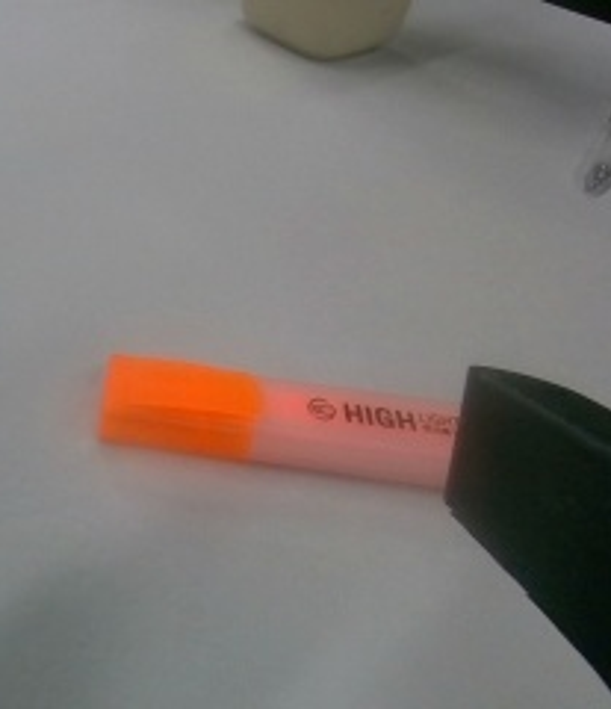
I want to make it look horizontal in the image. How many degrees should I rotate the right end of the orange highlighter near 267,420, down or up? Turn it up by 9°.
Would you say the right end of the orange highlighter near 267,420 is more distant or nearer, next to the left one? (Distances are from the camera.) More distant.
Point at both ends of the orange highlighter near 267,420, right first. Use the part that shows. 453,450 and 103,394
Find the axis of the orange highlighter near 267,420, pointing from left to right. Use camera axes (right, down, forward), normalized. x=0.94, y=0.16, z=0.29
